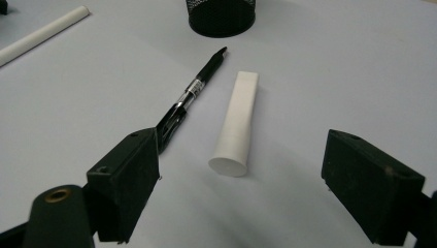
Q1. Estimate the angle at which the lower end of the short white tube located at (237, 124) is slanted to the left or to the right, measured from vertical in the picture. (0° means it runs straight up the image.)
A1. 12° left

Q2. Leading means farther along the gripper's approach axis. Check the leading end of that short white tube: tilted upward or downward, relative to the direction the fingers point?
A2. up

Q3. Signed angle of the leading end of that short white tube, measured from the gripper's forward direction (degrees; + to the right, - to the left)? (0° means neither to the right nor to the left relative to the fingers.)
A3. 15

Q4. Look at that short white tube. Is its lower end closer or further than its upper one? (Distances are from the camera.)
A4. closer

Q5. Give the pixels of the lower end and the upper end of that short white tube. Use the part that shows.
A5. (227, 175) and (248, 71)

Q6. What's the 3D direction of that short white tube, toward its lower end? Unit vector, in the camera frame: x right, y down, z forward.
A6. x=-0.21, y=0.78, z=-0.58

